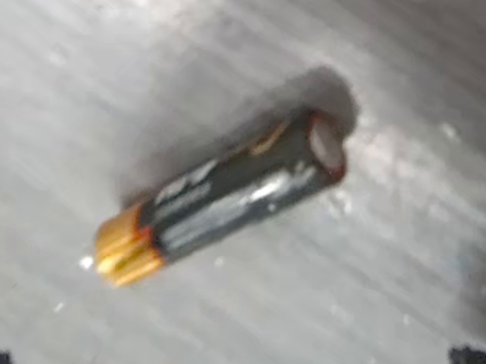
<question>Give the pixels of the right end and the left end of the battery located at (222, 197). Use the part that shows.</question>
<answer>(342, 134) and (95, 264)</answer>
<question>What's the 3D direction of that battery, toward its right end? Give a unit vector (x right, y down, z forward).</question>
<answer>[0.78, -0.38, -0.49]</answer>
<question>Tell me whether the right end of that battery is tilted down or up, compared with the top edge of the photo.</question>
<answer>up</answer>
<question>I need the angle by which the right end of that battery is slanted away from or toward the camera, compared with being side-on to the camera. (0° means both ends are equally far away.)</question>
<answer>toward the camera by 33 degrees</answer>
